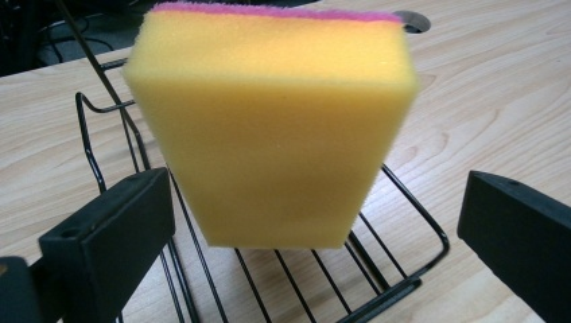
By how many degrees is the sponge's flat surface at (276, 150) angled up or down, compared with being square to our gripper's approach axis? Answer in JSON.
{"direction": "down", "degrees": 35}
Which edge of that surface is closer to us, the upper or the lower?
The upper edge
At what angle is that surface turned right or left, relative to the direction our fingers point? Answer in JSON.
{"direction": "none", "degrees": 0}
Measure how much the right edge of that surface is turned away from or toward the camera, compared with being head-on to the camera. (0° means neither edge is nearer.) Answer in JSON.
{"direction": "toward", "degrees": 2}
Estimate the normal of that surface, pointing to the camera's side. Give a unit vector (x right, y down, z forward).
x=0.00, y=0.79, z=-0.61
